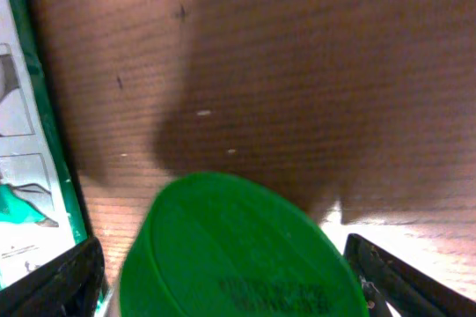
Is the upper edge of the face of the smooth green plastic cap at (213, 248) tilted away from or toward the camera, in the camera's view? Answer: Away.
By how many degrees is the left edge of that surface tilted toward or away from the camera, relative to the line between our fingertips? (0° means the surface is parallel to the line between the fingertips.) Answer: 0 deg.
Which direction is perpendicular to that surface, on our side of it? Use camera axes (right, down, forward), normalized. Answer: [0.06, -0.53, -0.85]
